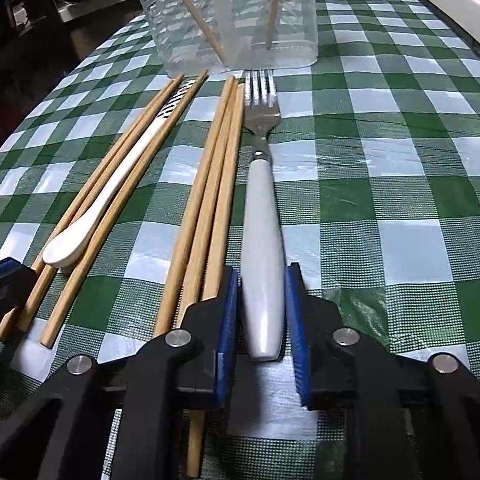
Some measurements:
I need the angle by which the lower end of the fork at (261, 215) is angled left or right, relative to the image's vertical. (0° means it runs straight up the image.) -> 0 degrees.
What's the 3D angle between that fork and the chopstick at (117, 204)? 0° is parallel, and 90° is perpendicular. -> 14 degrees.
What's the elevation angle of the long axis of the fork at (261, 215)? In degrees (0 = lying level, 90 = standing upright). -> 3 degrees.
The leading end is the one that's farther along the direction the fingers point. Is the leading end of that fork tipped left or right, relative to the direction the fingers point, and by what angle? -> 0 degrees.
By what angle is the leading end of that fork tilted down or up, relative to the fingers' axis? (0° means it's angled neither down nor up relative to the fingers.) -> Up by 31 degrees.
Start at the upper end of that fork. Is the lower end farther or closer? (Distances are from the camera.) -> Closer.
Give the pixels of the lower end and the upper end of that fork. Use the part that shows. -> (261, 360) and (260, 70)
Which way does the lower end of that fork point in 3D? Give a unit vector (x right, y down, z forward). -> (-0.04, 0.80, -0.60)
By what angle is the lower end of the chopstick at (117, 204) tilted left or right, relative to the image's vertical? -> Left by 31 degrees.
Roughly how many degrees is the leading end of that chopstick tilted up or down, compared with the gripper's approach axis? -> Up by 35 degrees.
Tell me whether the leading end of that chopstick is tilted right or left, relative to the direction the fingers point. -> Right.
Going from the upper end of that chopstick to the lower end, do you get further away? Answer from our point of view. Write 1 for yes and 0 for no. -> 0
